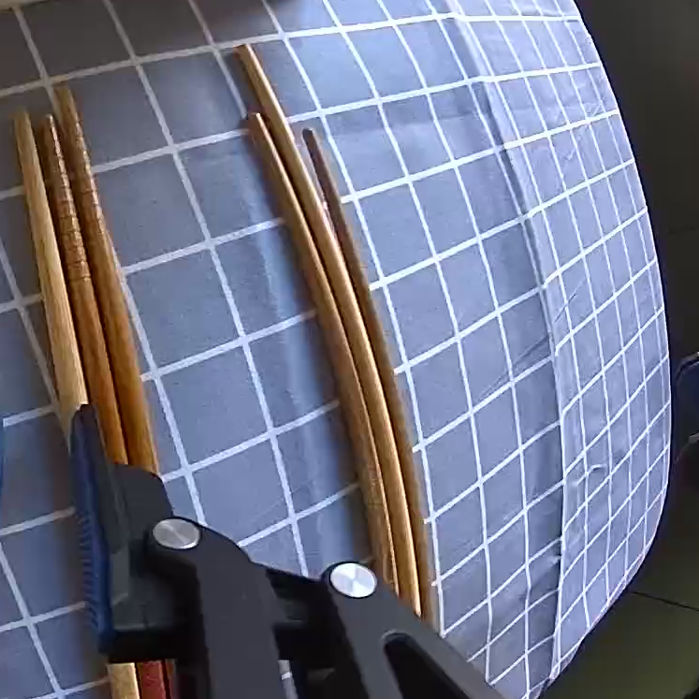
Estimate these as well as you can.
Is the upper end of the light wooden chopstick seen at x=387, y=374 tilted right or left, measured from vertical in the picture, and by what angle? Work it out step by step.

Ends: upper x=303, y=131; lower x=428, y=624
Result: 14 degrees left.

